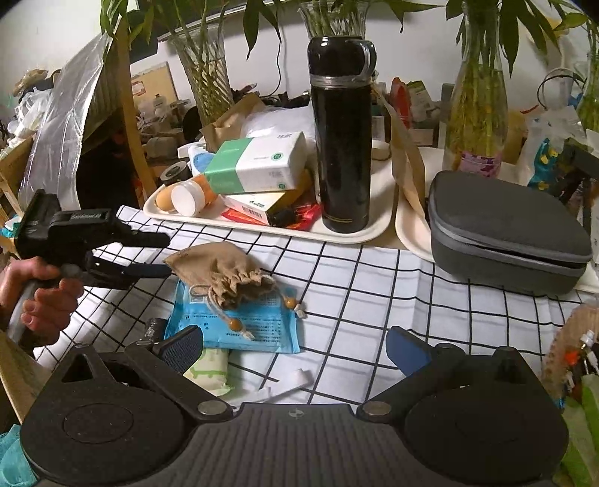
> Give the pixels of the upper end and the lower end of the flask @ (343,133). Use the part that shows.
(336,36) and (346,233)
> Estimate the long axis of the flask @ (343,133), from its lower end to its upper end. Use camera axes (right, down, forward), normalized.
[-0.12, -0.71, -0.69]
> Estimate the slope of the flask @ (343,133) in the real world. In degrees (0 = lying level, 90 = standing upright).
89 deg
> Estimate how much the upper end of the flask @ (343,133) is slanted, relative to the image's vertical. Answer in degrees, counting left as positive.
3
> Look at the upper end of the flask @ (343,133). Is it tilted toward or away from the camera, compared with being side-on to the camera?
toward
